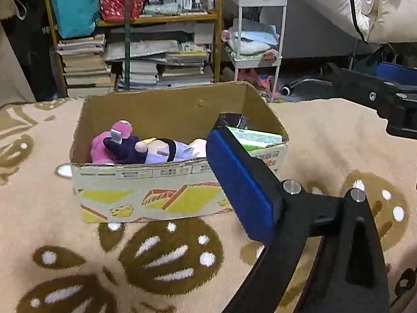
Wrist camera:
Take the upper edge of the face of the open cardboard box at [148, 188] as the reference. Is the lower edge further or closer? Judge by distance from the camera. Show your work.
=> Normal (right, down, forward): x=0.25, y=0.70, z=-0.67
Result: Further.
